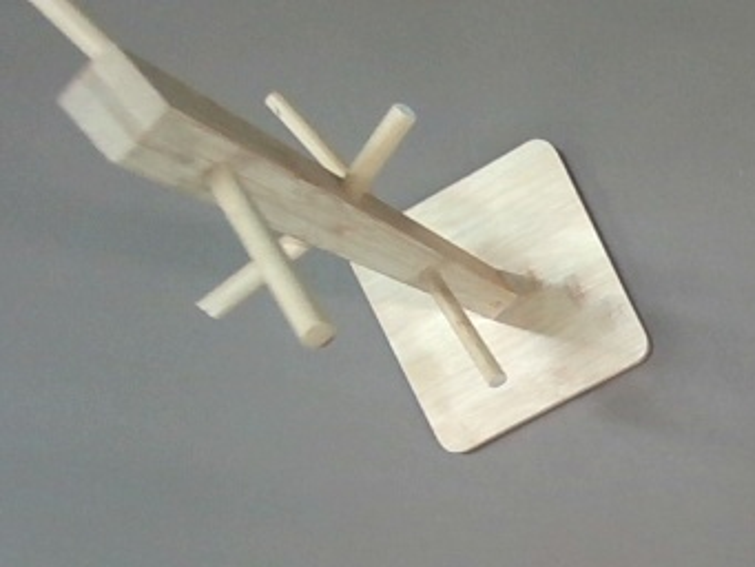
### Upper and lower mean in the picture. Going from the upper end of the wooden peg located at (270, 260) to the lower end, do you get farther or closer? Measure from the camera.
Closer

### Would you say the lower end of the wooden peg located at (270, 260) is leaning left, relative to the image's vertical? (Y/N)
N

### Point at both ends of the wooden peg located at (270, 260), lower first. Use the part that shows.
(322, 345) and (213, 167)

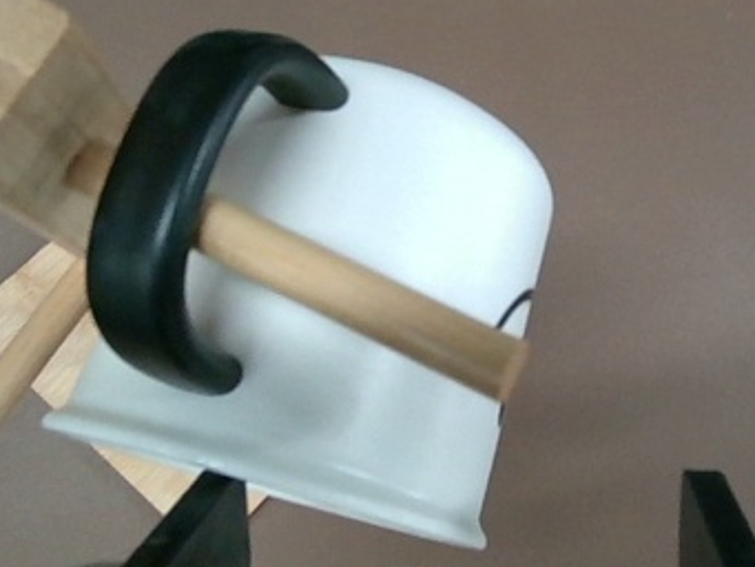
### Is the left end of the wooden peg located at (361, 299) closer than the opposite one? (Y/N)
N

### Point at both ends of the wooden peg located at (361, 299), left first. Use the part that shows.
(196, 220) and (520, 374)

